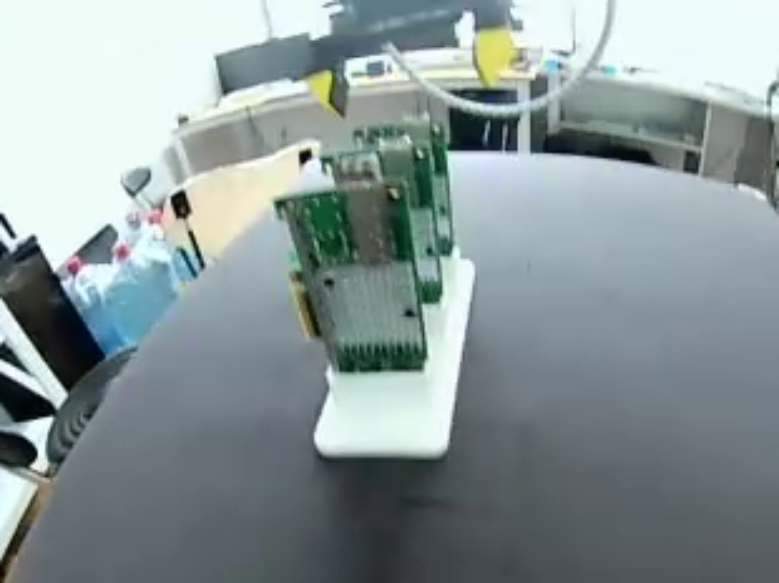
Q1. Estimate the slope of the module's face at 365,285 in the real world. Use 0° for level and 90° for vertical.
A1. 89 degrees

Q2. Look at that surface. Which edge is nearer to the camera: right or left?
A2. the right edge

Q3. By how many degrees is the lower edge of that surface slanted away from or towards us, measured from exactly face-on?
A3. 30 degrees away from us

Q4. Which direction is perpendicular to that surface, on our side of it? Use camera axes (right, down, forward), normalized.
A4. x=-0.17, y=0.50, z=-0.85

